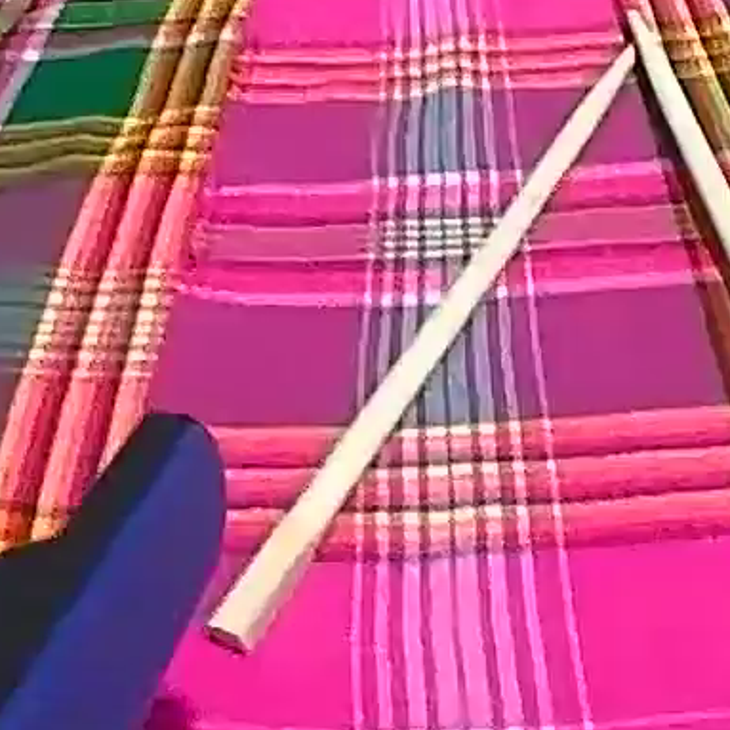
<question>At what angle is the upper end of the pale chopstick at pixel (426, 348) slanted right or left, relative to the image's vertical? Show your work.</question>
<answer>Ends: upper (633, 51); lower (221, 644)
Result: 35° right</answer>
